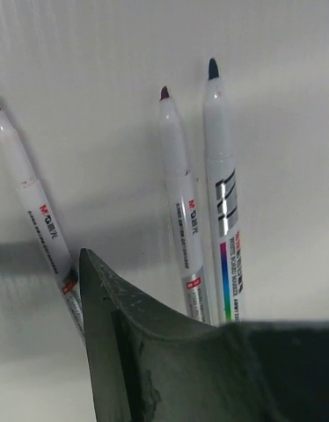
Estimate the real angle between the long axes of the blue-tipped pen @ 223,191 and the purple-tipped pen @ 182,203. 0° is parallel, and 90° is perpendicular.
1 degree
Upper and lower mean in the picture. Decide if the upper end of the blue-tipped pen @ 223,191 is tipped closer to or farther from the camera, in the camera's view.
Closer
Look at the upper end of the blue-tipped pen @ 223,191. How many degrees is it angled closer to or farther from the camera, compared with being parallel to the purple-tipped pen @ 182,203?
Farther by 1 degree
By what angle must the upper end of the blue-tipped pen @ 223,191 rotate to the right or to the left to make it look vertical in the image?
Turn it right by 5 degrees
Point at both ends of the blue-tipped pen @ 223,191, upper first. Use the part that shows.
211,58 and 233,323
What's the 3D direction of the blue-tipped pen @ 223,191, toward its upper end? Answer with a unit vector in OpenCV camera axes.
x=-0.12, y=-0.93, z=-0.36
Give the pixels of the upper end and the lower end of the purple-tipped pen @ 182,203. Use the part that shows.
165,86 and 198,323
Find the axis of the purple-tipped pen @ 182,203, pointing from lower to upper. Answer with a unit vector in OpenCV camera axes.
x=-0.14, y=-0.92, z=-0.37
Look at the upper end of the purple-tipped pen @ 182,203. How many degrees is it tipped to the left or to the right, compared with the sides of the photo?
Left by 8 degrees
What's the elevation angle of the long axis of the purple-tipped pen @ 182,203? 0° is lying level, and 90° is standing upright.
3 degrees
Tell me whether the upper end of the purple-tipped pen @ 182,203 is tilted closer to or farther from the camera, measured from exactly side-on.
Closer
